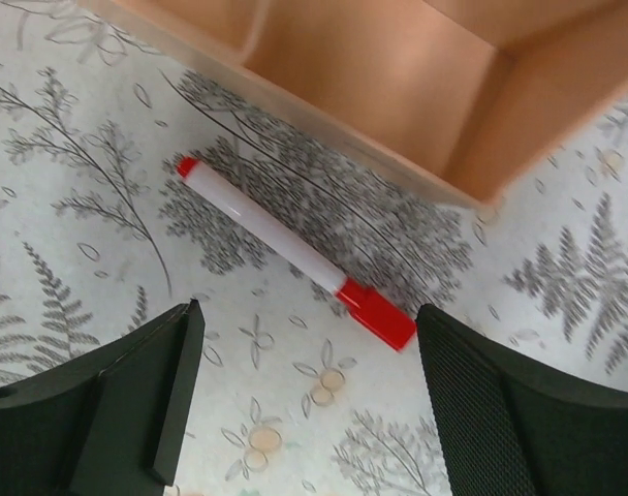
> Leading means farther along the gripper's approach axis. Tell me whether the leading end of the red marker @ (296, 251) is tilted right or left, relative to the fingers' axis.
left
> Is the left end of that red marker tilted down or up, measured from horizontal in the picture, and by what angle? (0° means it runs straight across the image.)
38 degrees up
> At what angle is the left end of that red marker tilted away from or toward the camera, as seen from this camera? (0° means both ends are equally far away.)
5 degrees toward
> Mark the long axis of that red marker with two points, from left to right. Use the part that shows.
(180, 162) and (409, 339)
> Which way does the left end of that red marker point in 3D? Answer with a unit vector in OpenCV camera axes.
(-0.78, -0.61, -0.11)
